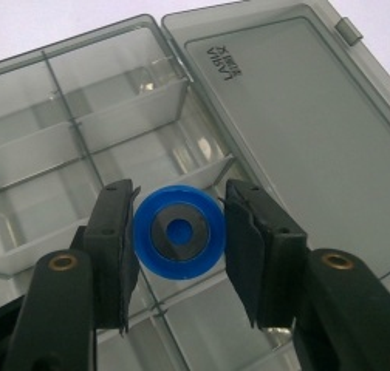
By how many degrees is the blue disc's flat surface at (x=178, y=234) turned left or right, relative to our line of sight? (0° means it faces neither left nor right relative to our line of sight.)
right by 4 degrees

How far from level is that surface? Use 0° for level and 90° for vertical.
14 degrees

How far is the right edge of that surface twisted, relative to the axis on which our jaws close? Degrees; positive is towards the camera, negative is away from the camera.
1

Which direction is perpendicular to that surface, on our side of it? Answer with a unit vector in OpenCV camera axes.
(0.11, -0.08, -0.99)

